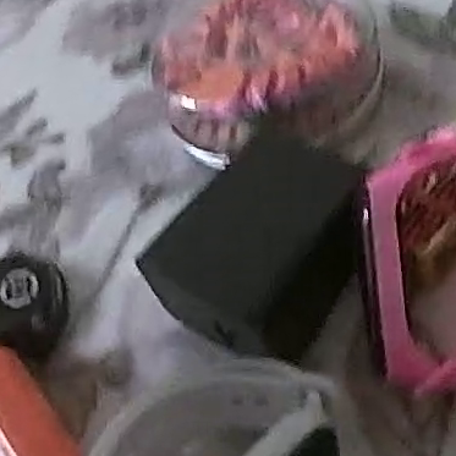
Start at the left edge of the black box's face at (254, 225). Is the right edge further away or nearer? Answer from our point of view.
nearer
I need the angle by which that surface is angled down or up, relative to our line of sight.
up by 38 degrees
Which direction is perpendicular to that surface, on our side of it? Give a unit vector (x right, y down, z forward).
(-0.26, -0.60, -0.76)
